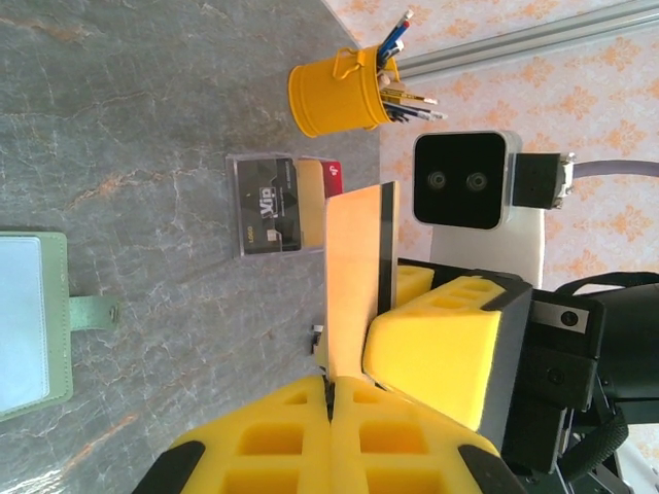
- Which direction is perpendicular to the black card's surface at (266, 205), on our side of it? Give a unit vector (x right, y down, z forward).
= (0.15, 0.04, -0.99)
